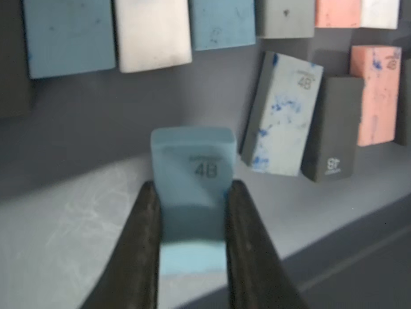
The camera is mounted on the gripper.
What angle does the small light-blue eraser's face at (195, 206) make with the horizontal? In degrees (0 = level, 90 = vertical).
20°
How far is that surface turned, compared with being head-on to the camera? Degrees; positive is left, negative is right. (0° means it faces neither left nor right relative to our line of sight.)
-5
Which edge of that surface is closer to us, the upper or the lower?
upper
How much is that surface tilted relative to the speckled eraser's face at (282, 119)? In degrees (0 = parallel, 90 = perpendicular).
20°
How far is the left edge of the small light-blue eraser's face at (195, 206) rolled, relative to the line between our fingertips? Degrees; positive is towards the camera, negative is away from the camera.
3
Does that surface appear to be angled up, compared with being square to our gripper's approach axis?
yes
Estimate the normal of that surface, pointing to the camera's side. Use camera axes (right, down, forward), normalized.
(0.10, 0.53, -0.84)
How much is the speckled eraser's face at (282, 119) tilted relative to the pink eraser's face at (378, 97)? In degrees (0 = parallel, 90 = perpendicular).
1°
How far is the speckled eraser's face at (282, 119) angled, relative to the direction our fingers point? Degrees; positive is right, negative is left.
23
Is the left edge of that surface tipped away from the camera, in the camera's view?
no
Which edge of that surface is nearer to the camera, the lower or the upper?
upper
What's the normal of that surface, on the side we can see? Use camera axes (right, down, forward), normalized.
(0.42, 0.39, -0.82)
